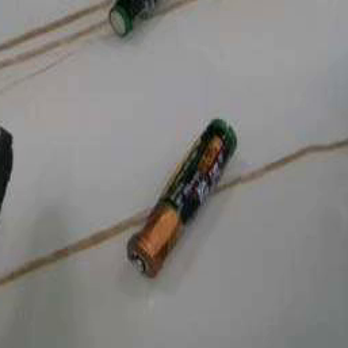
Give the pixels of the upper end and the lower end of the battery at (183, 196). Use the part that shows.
(229, 124) and (137, 269)
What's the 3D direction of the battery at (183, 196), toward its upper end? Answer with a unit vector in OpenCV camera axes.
x=0.57, y=-0.64, z=0.51
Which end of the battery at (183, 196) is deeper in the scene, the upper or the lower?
upper
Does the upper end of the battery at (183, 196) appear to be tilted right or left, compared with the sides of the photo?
right
